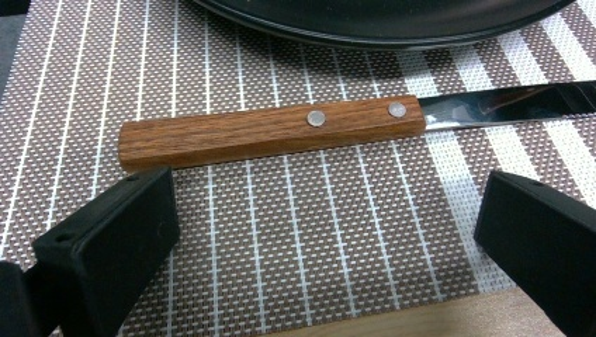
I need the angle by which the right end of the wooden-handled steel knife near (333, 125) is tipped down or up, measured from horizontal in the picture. up by 7°
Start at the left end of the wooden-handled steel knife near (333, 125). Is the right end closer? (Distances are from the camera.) no
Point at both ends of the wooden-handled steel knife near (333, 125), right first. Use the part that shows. (595, 94) and (117, 150)
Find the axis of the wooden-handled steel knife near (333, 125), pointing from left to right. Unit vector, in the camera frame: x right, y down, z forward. [0.98, -0.13, 0.16]
